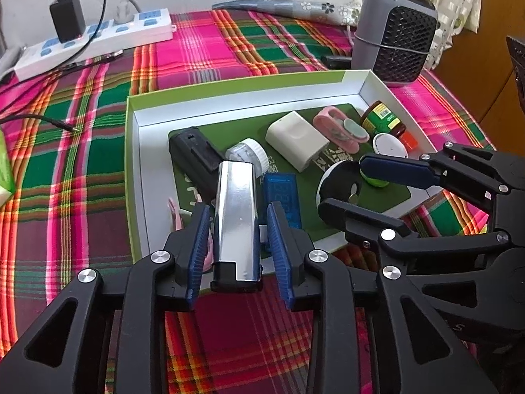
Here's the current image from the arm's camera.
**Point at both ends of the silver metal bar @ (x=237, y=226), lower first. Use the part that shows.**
(x=238, y=292) and (x=235, y=160)

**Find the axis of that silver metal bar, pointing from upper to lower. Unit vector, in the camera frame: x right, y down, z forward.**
(0.09, 0.81, -0.58)

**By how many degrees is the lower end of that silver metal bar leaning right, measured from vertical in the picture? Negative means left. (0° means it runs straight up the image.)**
1

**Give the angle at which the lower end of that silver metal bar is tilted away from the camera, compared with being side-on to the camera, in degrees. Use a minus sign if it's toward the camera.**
-32

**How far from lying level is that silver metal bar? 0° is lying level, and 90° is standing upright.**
9 deg

